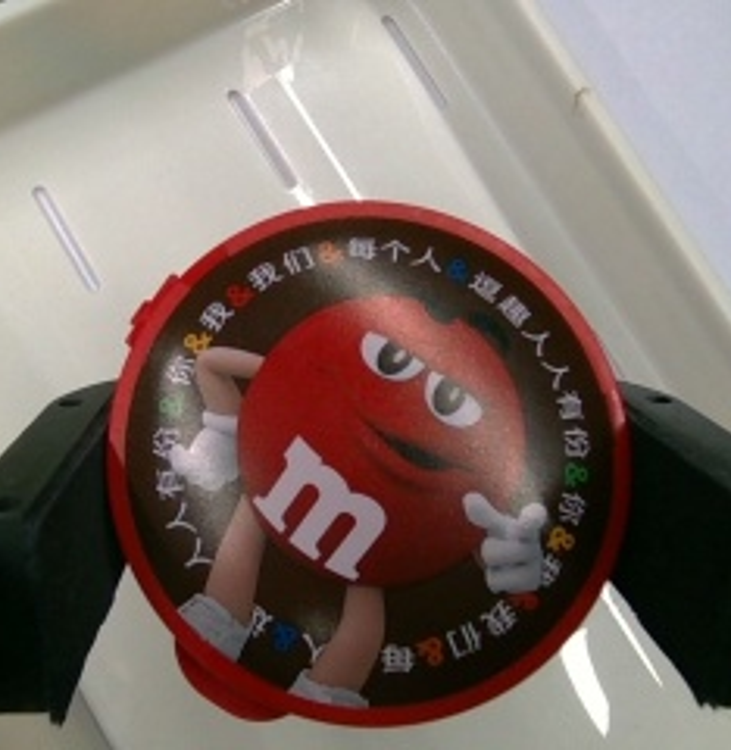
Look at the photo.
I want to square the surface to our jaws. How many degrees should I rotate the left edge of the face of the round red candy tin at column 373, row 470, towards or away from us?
0°.
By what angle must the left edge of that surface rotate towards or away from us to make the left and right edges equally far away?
Turn it away from us by 7°.
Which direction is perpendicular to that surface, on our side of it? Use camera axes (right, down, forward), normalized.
(0.10, -0.12, -0.99)
